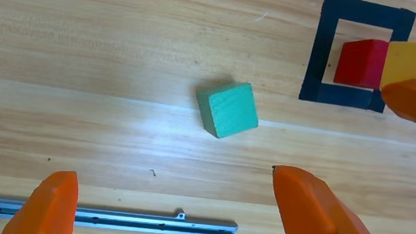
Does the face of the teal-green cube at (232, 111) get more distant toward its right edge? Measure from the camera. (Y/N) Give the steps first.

Normal (right, down, forward): [0.27, 0.13, -0.95]
Result: Y

